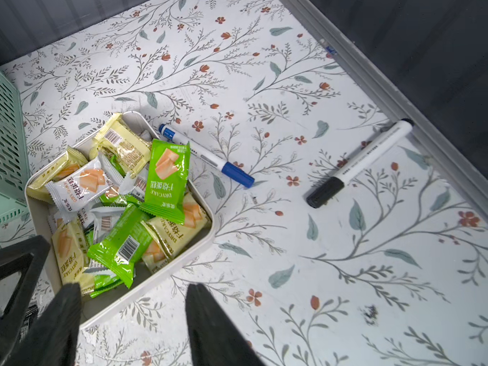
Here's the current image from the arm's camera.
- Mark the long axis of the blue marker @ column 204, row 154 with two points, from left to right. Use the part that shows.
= column 159, row 126 and column 252, row 184
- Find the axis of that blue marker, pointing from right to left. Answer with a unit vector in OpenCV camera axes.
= (-0.84, -0.53, 0.10)
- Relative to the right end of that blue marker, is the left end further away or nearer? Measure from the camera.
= further away
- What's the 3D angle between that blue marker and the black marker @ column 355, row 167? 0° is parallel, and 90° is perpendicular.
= 76 degrees
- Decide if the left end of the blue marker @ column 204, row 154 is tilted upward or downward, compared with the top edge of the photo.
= up
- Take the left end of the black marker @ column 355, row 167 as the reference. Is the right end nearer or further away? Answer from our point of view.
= further away
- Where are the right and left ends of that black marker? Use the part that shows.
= column 410, row 119 and column 310, row 205
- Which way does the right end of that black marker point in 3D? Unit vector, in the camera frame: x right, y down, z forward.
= (0.72, -0.61, 0.34)
